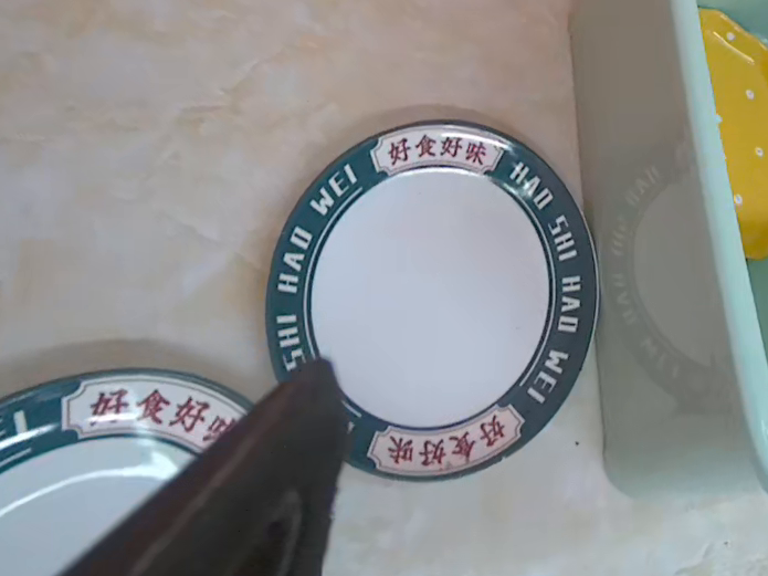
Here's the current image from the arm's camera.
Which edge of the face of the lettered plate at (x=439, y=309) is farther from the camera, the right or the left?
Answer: right
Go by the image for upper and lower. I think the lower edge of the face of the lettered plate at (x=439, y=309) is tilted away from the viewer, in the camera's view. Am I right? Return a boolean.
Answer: false
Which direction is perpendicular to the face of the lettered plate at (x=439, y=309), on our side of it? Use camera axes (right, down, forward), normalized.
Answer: x=0.19, y=-0.25, z=-0.95
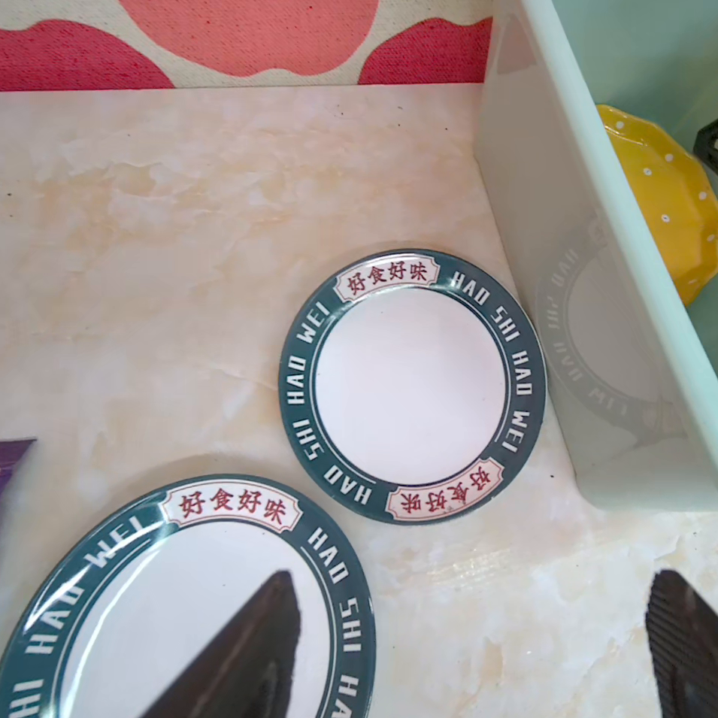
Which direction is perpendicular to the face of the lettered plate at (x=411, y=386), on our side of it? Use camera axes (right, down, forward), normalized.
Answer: x=-0.04, y=-0.33, z=-0.94
